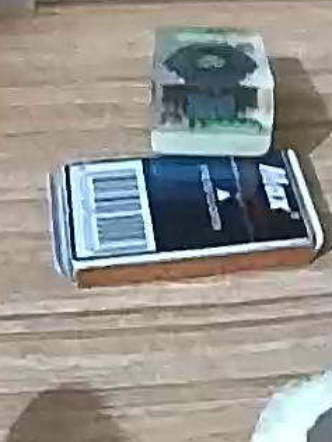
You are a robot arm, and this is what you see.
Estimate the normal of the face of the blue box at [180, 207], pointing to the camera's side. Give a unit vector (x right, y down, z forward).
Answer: x=0.02, y=-0.63, z=-0.78
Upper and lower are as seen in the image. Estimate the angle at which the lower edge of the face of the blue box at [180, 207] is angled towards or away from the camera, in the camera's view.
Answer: 40 deg towards the camera.
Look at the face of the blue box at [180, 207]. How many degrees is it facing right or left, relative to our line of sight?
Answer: 3 deg right.
